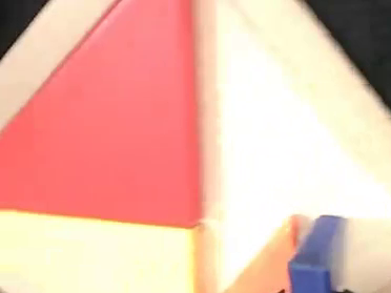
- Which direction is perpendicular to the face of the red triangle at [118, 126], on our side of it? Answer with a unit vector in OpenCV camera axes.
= [-0.26, 0.20, -0.94]
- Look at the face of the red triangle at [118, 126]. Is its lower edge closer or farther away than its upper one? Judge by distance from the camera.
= farther away
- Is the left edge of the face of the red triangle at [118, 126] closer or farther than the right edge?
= farther
